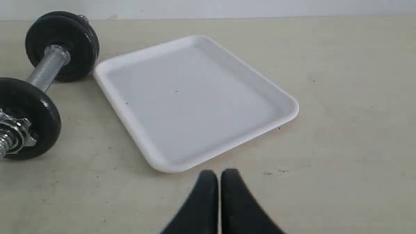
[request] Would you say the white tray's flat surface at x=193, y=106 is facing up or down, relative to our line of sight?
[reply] Up
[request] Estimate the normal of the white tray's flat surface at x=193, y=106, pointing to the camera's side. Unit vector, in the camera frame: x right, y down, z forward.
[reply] x=-0.05, y=-0.78, z=-0.63
